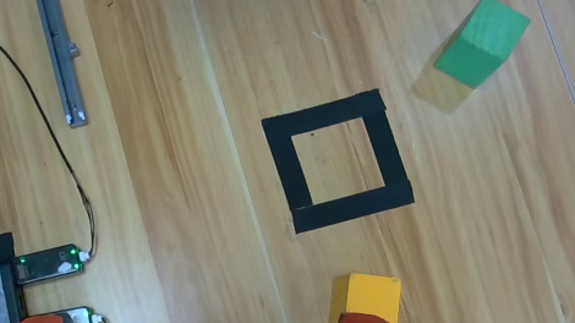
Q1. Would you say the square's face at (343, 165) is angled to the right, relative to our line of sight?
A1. Yes

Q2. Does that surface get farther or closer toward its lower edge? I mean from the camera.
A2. Closer

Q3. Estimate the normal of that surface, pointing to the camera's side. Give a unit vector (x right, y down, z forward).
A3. x=0.17, y=-0.35, z=-0.92

